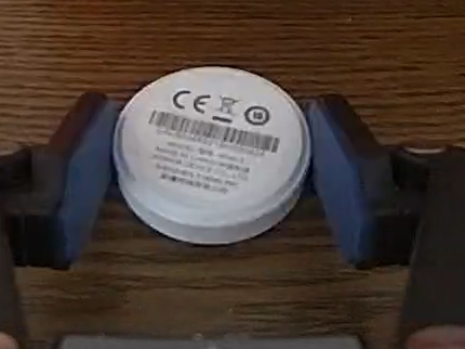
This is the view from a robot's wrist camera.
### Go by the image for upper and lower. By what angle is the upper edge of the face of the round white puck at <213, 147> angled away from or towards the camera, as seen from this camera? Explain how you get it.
Normal (right, down, forward): x=0.06, y=-0.46, z=-0.89
Result: away by 29 degrees

